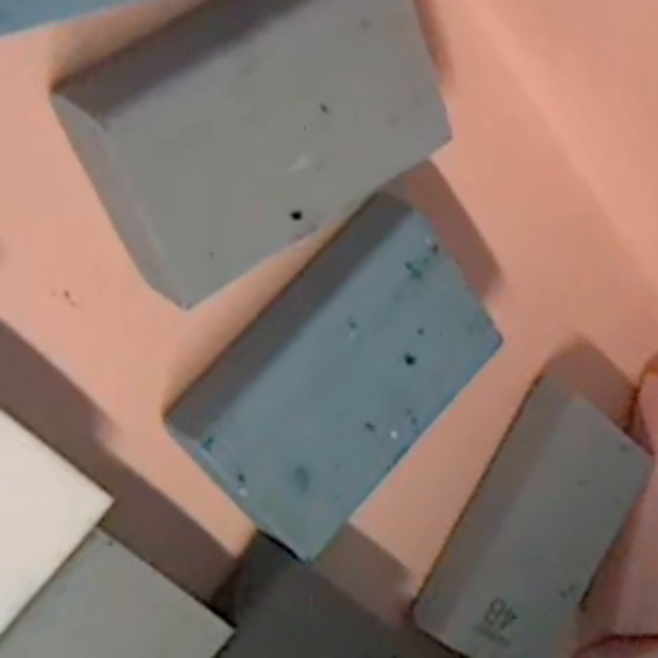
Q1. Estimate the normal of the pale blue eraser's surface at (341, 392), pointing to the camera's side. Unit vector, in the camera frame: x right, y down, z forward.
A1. [0.52, 0.27, -0.81]

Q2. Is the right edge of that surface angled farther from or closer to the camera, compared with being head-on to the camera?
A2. farther from the camera

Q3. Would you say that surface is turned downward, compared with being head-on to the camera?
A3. yes

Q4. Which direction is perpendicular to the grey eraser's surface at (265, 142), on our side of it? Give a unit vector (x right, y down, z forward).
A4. [0.54, 0.34, -0.77]

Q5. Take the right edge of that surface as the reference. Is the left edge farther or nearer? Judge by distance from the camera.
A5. nearer

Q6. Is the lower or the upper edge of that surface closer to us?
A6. the upper edge

